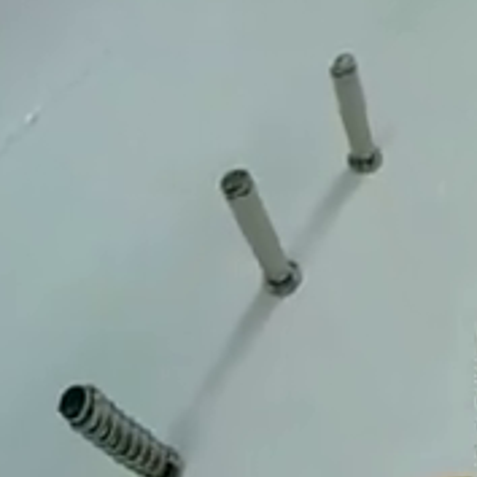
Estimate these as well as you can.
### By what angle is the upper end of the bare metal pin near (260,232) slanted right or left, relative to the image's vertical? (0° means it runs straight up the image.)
left by 26°

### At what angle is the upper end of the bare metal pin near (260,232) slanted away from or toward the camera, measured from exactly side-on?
toward by 45°

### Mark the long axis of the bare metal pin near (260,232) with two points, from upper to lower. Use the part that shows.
(231,172) and (291,292)

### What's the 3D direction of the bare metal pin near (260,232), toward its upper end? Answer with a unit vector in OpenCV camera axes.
(-0.36, -0.63, -0.69)

